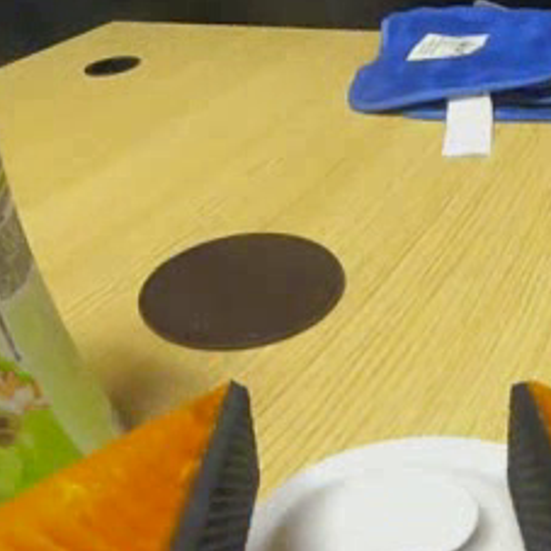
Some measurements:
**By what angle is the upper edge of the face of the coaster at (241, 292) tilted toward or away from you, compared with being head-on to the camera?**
away from me by 52 degrees

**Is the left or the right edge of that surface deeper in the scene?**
the left edge

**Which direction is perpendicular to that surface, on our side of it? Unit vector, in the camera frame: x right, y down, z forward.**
x=-0.20, y=-0.78, z=-0.59

